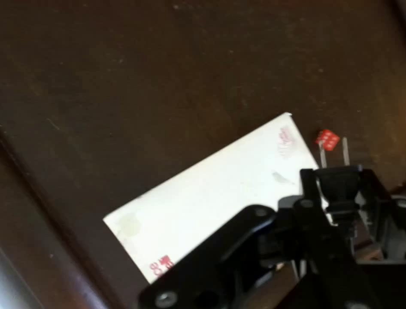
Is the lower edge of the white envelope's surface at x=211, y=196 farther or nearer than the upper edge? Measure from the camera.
farther
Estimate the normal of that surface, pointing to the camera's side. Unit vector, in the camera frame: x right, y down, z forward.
x=-0.11, y=0.08, z=-0.99
